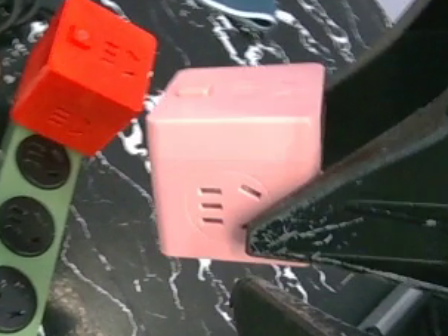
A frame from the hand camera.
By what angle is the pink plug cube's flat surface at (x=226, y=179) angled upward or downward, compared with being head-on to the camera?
Down by 26°.
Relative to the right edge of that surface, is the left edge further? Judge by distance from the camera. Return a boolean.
True
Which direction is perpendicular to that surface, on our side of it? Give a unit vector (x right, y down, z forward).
x=-0.14, y=0.42, z=-0.90
